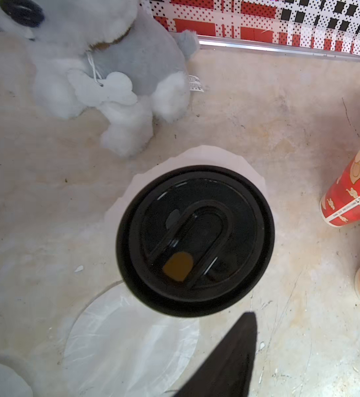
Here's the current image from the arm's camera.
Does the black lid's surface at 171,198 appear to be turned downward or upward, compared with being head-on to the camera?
up
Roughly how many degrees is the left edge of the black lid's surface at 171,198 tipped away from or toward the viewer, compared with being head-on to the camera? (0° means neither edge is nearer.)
9 degrees away
